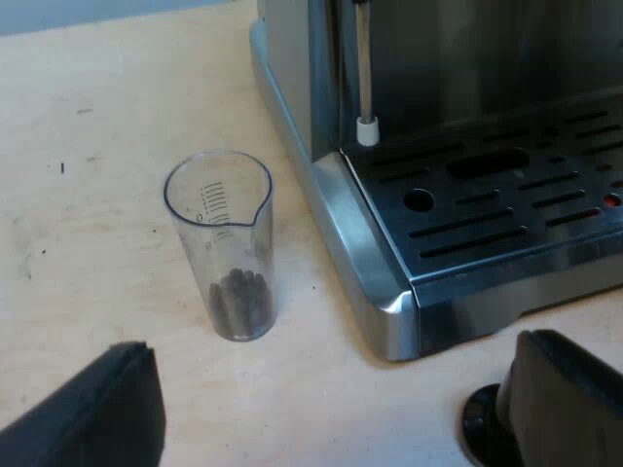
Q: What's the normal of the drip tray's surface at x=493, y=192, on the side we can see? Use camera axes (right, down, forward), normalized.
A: x=0.00, y=-0.65, z=-0.76
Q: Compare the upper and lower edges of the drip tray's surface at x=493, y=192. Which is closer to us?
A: lower
